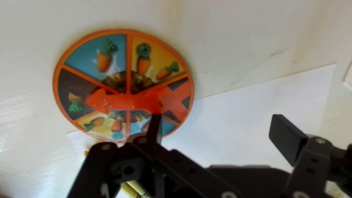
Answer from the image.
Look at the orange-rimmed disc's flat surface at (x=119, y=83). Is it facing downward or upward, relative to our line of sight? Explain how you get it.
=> Normal (right, down, forward): [0.11, 0.53, -0.84]
Result: downward
